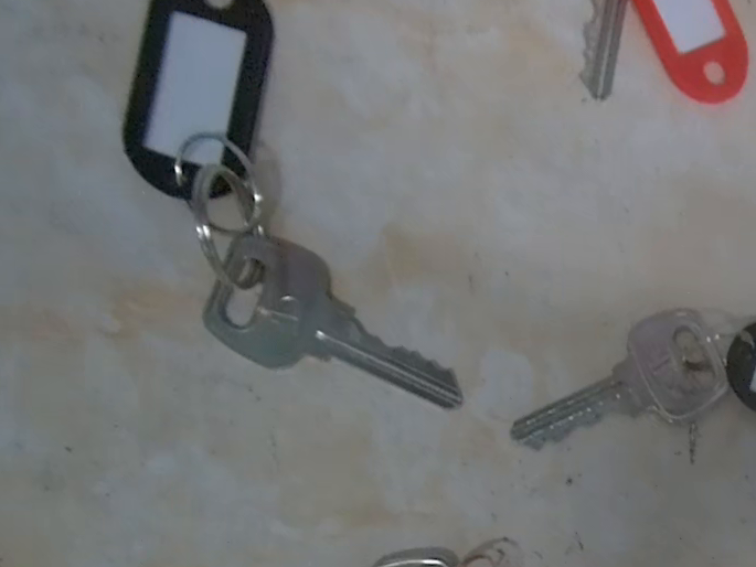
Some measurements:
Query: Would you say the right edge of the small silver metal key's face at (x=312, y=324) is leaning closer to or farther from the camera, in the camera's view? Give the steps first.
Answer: Normal (right, down, forward): x=-0.25, y=-0.38, z=-0.89
Result: Closer.
